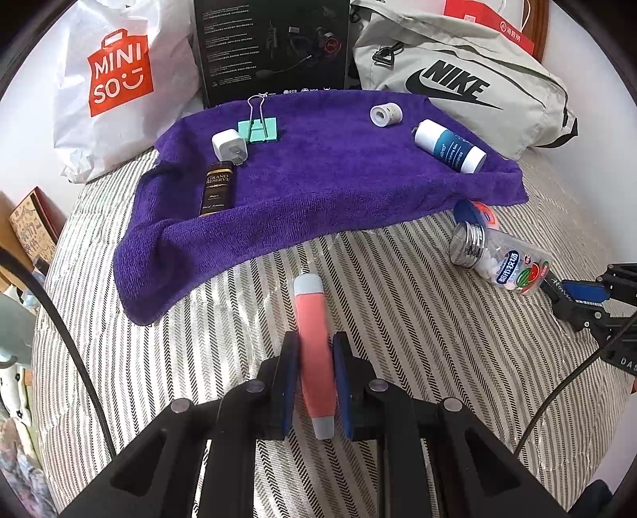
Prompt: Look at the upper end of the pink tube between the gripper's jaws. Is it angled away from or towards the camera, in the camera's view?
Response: away from the camera

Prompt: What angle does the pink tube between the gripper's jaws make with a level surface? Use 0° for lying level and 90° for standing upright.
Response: 3°

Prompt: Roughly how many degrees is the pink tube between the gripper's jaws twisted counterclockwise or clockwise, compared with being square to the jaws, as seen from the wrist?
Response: 7° counterclockwise

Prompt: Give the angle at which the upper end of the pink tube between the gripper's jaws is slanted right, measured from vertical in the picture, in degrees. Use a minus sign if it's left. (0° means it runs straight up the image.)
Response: -5

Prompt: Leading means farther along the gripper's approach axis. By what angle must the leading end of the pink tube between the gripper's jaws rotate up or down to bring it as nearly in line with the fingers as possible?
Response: turn it 47° down

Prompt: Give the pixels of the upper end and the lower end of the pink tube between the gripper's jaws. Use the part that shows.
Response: (307,273) and (323,439)

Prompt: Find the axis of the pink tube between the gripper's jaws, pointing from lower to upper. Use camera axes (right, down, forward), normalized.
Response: x=-0.10, y=-0.84, z=0.53

